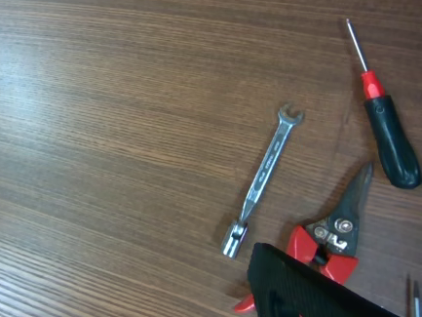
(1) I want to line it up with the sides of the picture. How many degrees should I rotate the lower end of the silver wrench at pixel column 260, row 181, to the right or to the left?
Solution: Turn it right by 25 degrees.
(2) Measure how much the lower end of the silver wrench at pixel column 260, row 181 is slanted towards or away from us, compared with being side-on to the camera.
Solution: Towards by 6 degrees.
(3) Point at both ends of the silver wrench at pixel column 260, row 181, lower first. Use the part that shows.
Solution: column 225, row 255 and column 295, row 105
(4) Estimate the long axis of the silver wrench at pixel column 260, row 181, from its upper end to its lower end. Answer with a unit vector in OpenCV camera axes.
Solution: (-0.41, 0.90, -0.11)
